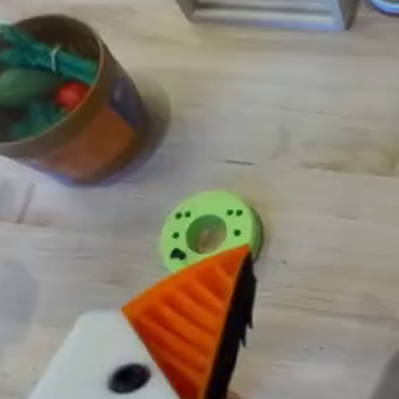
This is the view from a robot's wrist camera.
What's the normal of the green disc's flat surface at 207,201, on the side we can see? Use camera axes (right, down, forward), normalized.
x=-0.41, y=-0.41, z=-0.81
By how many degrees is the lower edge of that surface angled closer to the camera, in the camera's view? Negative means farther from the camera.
27
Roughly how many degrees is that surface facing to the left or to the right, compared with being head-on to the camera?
To the left by 26 degrees
